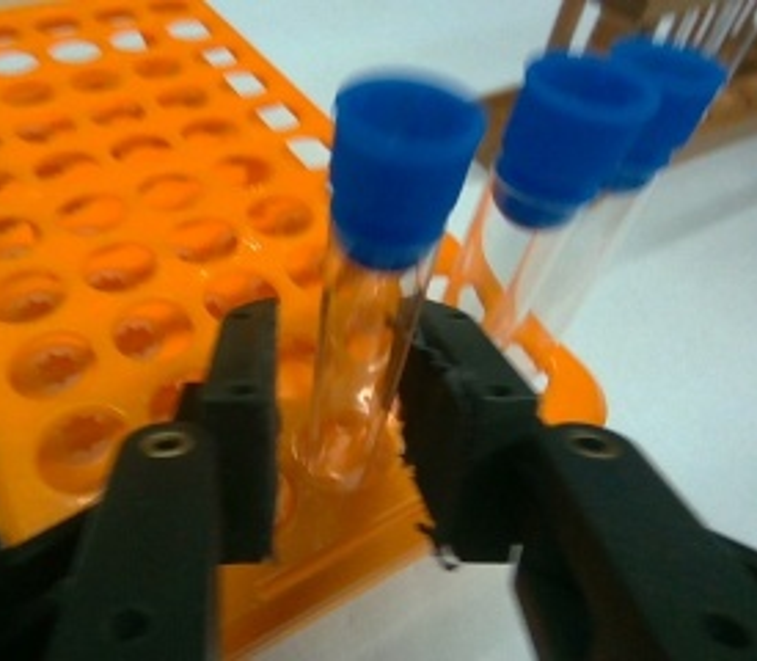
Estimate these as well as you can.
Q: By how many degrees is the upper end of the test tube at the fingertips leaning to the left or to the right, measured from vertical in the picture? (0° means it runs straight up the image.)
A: To the right by 11 degrees.
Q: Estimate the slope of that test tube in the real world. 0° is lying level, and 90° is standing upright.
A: 88 degrees.
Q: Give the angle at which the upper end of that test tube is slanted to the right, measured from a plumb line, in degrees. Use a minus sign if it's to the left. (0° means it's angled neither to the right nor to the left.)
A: -2
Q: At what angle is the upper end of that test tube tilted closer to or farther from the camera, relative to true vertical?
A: Farther from the camera by 1 degree.
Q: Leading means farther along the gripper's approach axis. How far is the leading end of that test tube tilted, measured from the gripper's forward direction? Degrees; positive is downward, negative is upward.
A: 59
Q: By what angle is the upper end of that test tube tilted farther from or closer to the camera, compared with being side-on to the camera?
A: Closer to the camera by 51 degrees.
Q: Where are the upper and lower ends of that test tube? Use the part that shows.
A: <416, 77> and <333, 490>
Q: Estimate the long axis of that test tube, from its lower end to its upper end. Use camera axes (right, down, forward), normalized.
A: (0.15, -0.66, -0.74)
